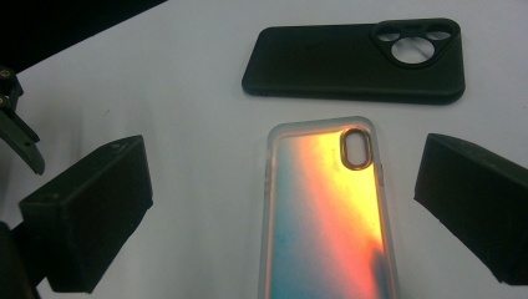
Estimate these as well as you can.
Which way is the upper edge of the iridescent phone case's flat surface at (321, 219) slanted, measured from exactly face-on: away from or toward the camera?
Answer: away
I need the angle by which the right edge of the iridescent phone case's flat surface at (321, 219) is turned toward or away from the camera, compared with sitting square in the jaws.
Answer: toward by 15 degrees
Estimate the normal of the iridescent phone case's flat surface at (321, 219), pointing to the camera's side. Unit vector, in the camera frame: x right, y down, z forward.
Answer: (-0.25, -0.49, -0.84)
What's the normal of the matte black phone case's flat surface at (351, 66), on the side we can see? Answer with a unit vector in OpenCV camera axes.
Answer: (-0.27, -0.47, -0.84)
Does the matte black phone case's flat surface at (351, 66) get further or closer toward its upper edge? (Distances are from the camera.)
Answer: further
